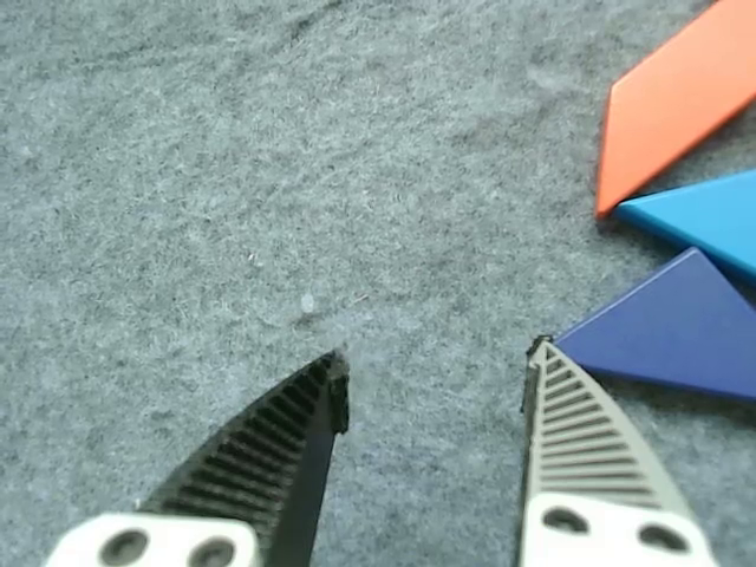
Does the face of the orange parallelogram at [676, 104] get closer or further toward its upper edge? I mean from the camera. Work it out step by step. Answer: Normal (right, down, forward): (-0.30, -0.17, -0.94)
Result: further
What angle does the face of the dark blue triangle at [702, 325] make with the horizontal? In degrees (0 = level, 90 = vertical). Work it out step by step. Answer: Normal (right, down, forward): (-0.17, -0.16, -0.97)
Up: (-0.25, -0.15, -0.96)
Result: 5°
